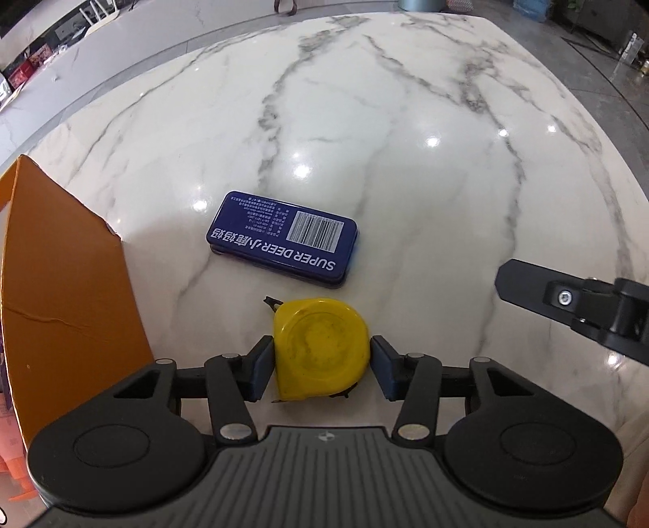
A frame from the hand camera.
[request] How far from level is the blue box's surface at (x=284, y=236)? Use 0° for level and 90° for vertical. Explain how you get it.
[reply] Normal (right, down, forward): x=-0.04, y=-0.35, z=-0.93
Up: x=-0.05, y=-0.36, z=-0.93
Result: 1 degree
